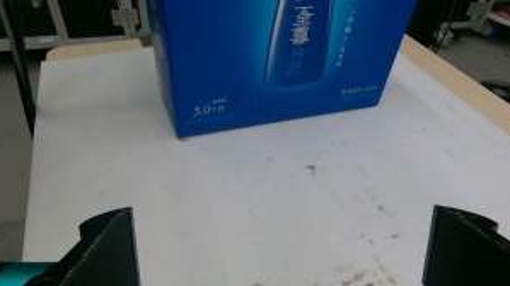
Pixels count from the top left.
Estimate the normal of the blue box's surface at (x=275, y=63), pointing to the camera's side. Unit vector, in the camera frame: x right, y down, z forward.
(0.32, 0.61, -0.73)

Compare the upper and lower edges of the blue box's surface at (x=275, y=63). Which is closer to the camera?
the upper edge

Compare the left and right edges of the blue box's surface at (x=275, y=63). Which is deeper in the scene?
the right edge

